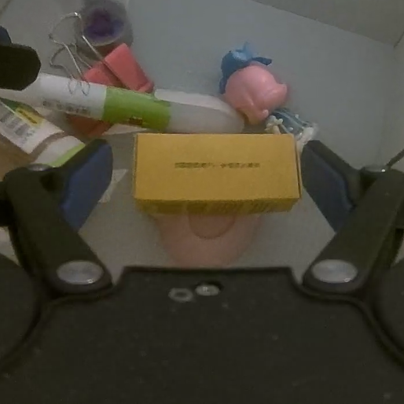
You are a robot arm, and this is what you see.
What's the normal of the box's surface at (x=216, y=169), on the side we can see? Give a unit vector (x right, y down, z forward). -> x=0.05, y=-0.19, z=-0.98
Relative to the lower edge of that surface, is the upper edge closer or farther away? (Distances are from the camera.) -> Farther away
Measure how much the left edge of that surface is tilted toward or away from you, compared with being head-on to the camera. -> Toward by 5°
